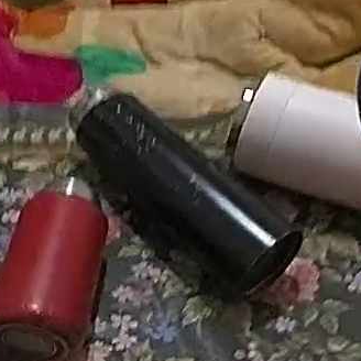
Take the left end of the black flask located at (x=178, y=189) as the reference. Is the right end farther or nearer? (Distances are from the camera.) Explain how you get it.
Ends: right (x=280, y=274); left (x=79, y=98)
Axis, left to right (right, down, forward): x=0.64, y=0.59, z=-0.49
Result: nearer

